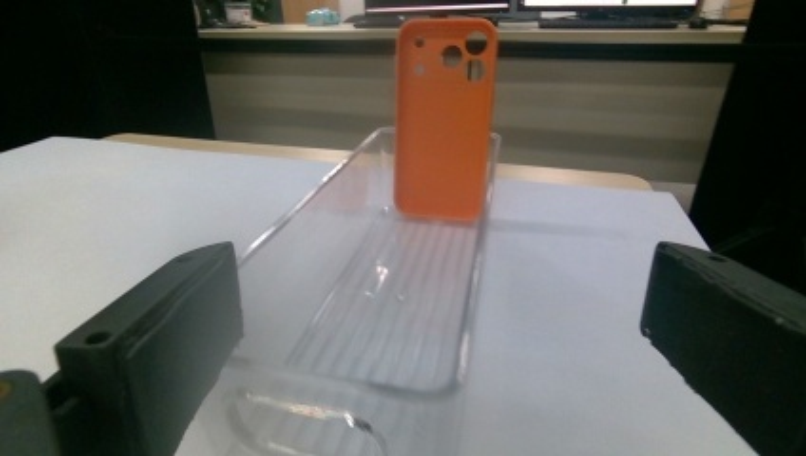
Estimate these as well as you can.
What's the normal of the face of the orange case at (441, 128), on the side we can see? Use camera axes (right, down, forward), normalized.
x=-0.22, y=0.27, z=-0.94

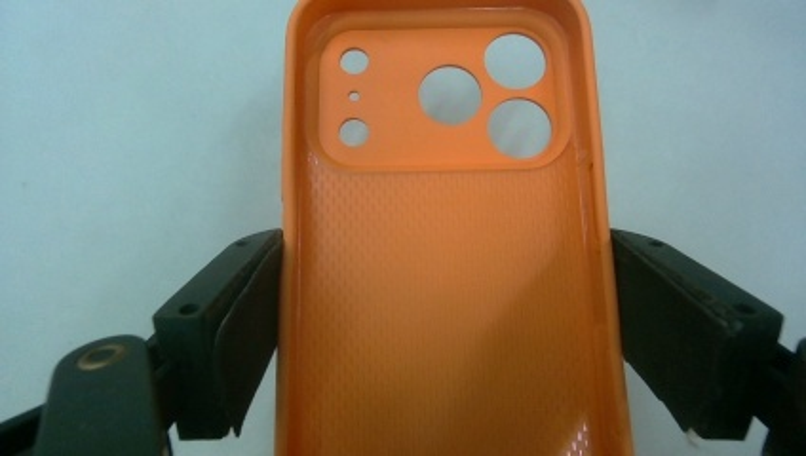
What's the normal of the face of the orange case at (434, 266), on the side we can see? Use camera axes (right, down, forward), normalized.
x=0.00, y=-0.16, z=-0.99

